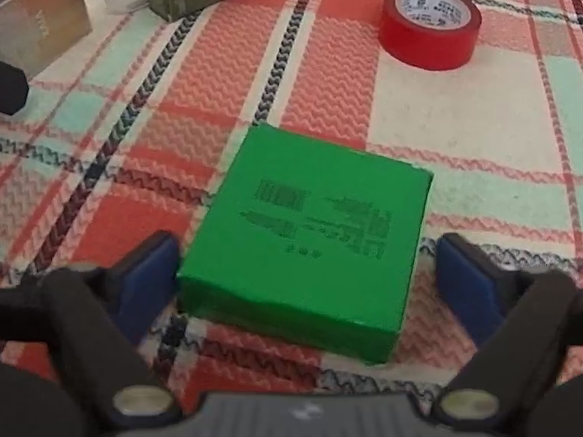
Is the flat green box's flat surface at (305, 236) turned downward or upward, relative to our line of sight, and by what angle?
36° upward

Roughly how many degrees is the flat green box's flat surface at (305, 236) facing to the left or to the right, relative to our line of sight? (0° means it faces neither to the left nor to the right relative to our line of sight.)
4° to the right

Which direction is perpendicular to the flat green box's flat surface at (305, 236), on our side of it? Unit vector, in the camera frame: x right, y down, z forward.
(0.03, -0.61, -0.79)

